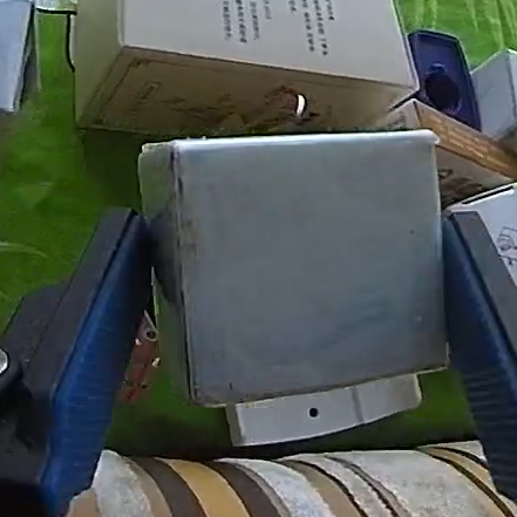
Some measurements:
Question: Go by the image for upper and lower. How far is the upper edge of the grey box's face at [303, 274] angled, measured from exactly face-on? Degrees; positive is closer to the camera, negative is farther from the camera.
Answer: 1

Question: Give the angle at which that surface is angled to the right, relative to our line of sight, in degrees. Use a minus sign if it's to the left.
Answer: 22

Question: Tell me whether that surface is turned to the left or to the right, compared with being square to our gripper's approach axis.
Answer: To the right.

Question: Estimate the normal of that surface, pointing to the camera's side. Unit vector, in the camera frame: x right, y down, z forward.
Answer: (0.32, 0.01, -0.95)

